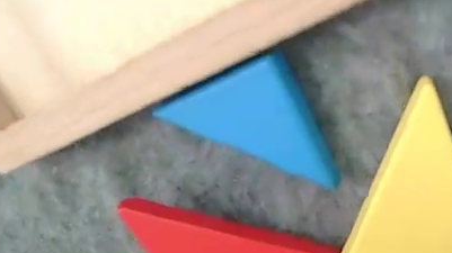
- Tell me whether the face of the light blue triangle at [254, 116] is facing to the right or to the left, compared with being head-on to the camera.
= To the left
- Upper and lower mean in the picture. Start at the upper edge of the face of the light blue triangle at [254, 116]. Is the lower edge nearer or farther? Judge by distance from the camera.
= Farther
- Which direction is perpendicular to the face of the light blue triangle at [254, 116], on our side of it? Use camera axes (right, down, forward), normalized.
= [-0.39, 0.37, -0.84]
